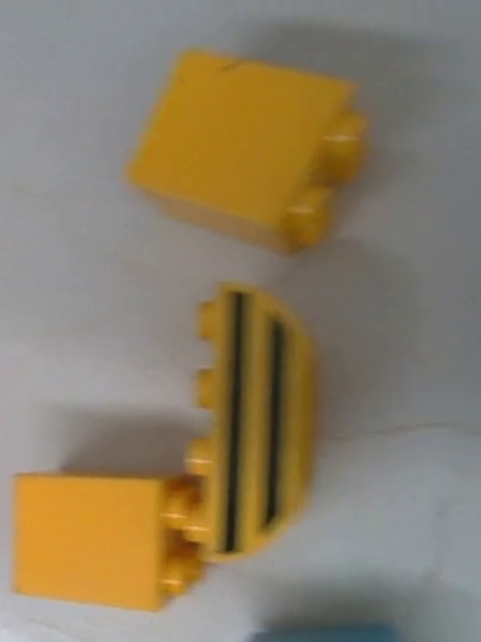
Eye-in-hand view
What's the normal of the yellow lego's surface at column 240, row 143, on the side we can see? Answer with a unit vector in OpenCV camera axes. x=-0.15, y=-0.13, z=-0.98
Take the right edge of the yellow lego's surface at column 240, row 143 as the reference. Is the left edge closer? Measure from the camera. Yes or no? no
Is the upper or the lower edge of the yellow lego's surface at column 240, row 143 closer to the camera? the lower edge
